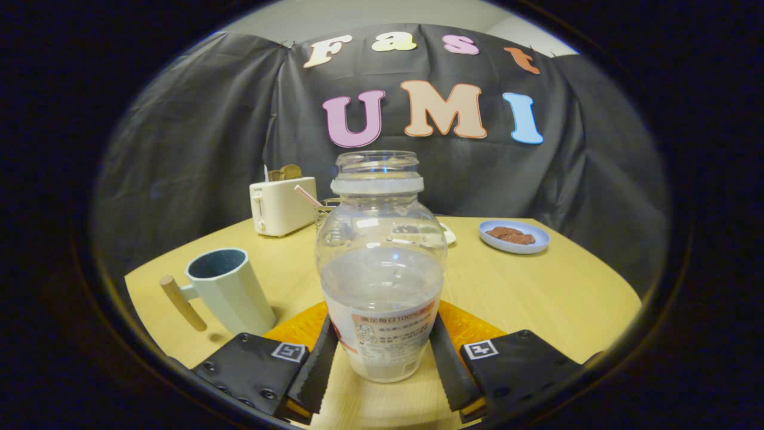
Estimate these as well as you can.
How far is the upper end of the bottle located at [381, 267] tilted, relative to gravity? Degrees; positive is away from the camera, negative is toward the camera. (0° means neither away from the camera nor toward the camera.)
17
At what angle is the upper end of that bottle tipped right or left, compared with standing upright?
Right by 2 deg
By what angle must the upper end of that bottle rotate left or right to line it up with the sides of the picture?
Turn it right by 2 deg
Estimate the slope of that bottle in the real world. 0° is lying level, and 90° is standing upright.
73 deg
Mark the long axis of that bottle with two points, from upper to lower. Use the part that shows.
[379, 150] and [386, 382]
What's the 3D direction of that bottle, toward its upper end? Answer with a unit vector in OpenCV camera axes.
[-0.02, -1.00, 0.00]
